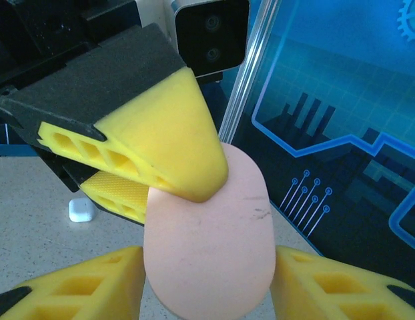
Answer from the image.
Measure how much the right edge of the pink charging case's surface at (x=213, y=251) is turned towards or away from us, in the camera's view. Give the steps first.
Normal (right, down, forward): [0.10, -0.39, -0.91]
Result: 7 degrees away
